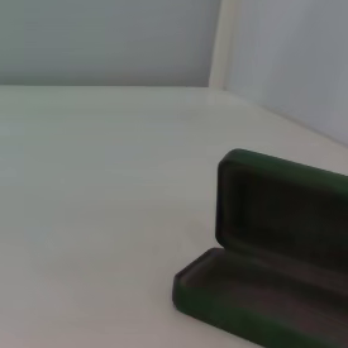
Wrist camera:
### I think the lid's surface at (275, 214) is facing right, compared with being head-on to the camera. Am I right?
No

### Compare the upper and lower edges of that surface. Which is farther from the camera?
The lower edge

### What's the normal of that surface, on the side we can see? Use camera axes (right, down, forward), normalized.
x=-0.46, y=0.22, z=-0.86

